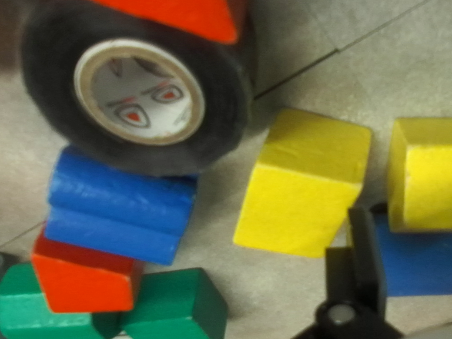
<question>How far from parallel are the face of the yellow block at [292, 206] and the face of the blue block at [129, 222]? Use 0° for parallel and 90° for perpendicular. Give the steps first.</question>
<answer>Normal (right, down, forward): x=-0.13, y=0.69, z=-0.71
Other normal: x=-0.11, y=0.64, z=-0.76
Result: 4 degrees</answer>
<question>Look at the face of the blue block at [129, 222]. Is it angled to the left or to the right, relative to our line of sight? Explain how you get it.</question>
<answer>Normal (right, down, forward): x=-0.11, y=0.64, z=-0.76
Result: To the left</answer>
